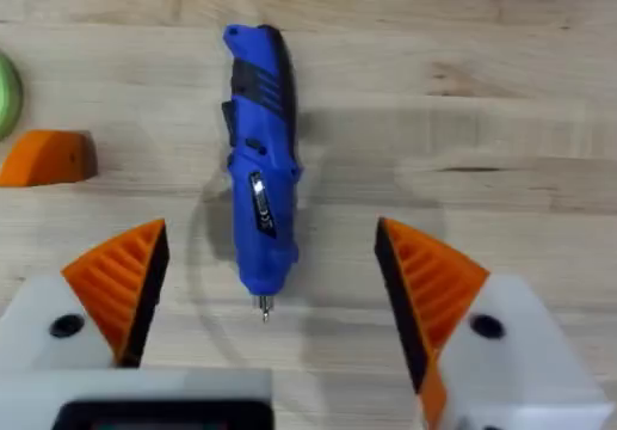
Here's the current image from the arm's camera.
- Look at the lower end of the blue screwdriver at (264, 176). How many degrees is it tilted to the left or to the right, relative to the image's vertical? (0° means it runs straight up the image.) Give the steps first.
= Ends: lower (265, 320); upper (262, 24)
Result: To the right by 1 degree.
